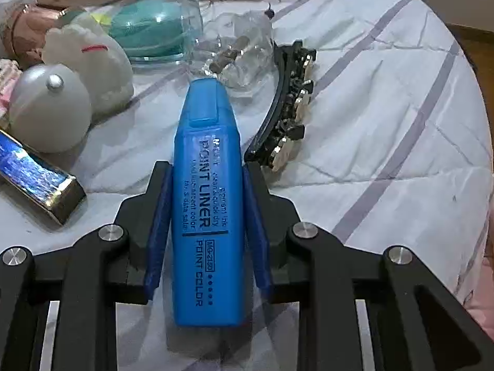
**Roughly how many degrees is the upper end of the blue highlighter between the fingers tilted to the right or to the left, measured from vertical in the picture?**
0 deg

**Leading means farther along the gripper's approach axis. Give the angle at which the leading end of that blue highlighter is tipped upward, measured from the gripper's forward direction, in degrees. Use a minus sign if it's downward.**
32

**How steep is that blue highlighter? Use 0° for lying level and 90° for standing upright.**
5 deg

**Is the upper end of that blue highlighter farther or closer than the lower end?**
Farther

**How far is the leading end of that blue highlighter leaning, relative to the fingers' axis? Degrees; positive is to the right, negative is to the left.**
0

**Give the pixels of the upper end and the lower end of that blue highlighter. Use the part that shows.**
206,78 and 208,326

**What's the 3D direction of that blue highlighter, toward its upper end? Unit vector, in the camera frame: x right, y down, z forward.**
[-0.08, -0.89, 0.44]

